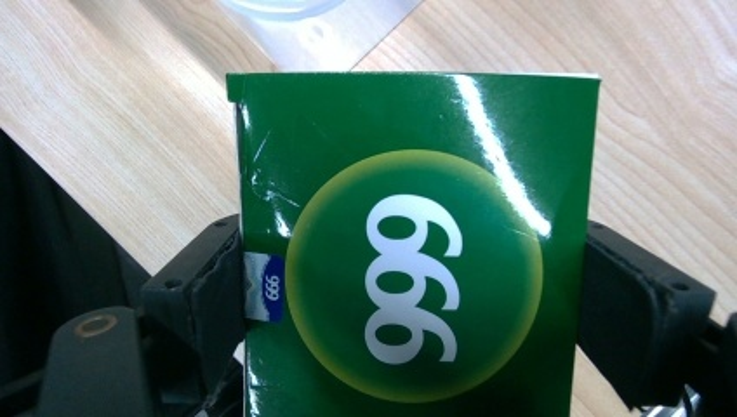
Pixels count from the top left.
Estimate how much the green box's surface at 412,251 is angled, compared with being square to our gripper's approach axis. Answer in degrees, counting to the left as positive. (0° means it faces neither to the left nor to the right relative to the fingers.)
3
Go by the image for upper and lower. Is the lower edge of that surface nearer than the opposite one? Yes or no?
no
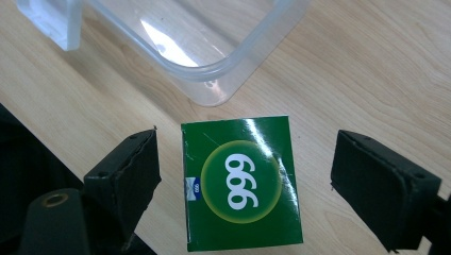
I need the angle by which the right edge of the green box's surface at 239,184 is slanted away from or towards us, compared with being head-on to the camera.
3 degrees away
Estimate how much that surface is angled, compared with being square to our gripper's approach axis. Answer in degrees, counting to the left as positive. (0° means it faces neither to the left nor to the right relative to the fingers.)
1
